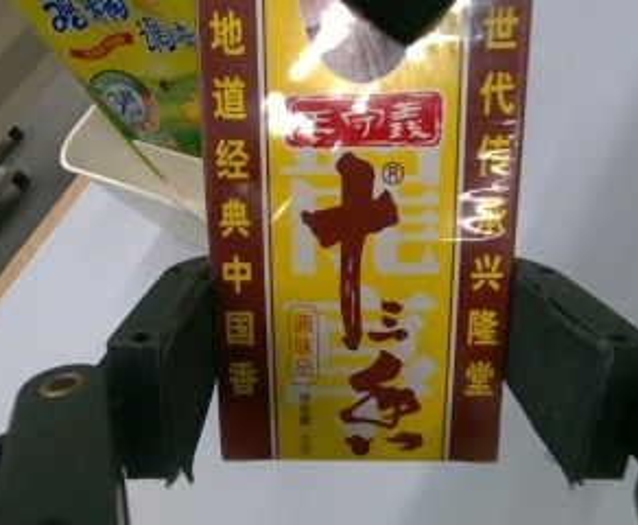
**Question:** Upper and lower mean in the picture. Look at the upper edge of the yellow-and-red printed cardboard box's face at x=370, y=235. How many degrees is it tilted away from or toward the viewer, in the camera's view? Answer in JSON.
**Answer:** {"direction": "toward", "degrees": 4}

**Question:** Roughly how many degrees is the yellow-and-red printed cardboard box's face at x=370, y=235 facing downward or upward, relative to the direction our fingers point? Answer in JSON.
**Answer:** {"direction": "up", "degrees": 10}

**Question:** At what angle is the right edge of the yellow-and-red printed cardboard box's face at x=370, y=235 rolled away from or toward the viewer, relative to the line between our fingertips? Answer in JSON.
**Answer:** {"direction": "toward", "degrees": 3}

